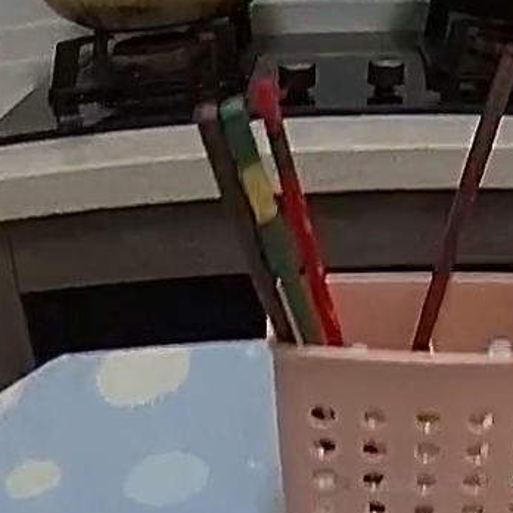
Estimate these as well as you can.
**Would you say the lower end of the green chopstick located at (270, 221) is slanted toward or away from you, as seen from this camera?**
away

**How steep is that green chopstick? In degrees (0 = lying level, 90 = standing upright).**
71°

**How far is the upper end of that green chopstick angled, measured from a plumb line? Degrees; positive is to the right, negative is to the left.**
-15

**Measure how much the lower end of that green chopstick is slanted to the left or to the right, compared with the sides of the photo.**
19° right

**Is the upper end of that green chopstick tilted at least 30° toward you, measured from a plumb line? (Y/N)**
N

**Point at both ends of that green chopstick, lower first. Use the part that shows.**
(314, 344) and (228, 98)

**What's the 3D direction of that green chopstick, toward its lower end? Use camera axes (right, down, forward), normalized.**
x=0.30, y=0.75, z=0.59

